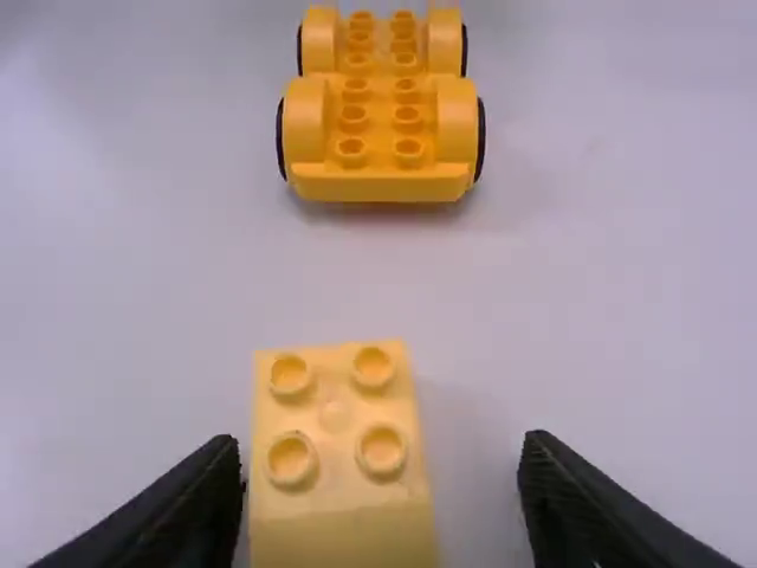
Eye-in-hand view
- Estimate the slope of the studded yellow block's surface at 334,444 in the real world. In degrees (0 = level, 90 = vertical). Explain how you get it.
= Normal (right, down, forward): x=0.04, y=-0.58, z=-0.81
Up: x=-0.01, y=-0.59, z=-0.80
Result: 3°
